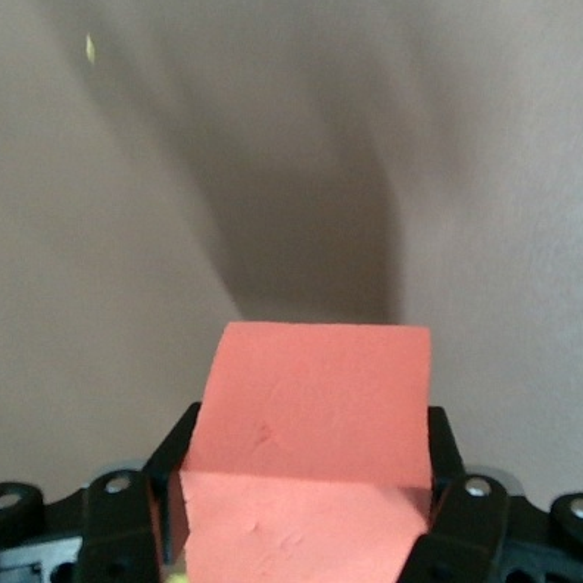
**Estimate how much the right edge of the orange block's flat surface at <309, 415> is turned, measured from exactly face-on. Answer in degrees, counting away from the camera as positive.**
-3

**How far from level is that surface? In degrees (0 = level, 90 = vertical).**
88°.

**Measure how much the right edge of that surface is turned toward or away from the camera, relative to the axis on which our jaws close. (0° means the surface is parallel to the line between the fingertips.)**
1° away.

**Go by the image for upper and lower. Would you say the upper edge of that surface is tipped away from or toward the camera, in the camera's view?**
Away.

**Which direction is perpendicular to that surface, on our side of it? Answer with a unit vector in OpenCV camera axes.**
x=-0.05, y=-0.85, z=-0.53

